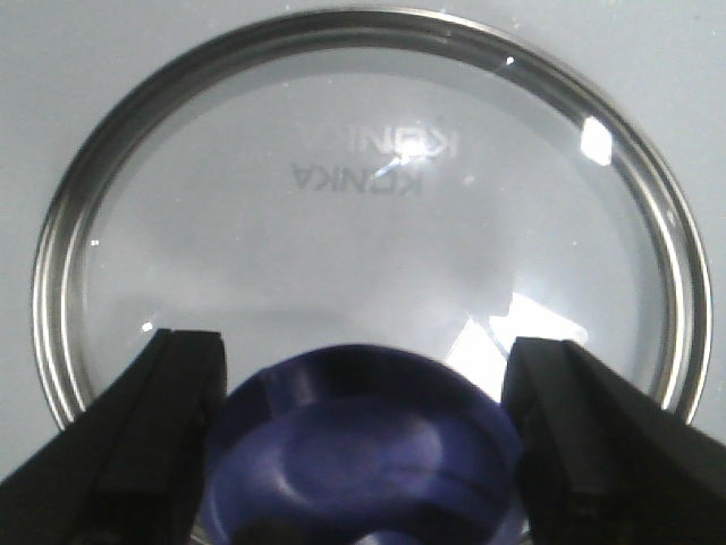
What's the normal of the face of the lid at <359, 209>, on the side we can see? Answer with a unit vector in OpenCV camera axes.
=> [-0.04, 0.34, -0.94]
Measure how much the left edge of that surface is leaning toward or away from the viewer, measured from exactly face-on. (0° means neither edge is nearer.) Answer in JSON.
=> {"direction": "away", "degrees": 3}
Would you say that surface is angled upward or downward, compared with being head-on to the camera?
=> Down.
